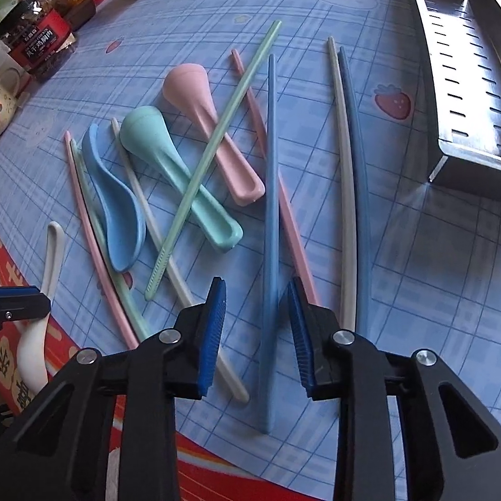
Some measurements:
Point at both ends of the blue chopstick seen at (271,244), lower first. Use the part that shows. (265,433) and (271,54)
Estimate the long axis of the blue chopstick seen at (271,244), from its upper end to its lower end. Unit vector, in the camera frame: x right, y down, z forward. x=-0.04, y=0.98, z=-0.20
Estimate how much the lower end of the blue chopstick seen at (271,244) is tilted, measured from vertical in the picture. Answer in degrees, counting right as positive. -1
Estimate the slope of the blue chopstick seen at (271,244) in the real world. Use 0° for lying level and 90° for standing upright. 0 degrees
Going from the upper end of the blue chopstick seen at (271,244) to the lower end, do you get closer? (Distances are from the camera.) yep
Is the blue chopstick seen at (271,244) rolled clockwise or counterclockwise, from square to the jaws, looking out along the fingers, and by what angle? clockwise by 2 degrees
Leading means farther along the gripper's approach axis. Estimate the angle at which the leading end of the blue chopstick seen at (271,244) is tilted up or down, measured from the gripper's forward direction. up by 56 degrees
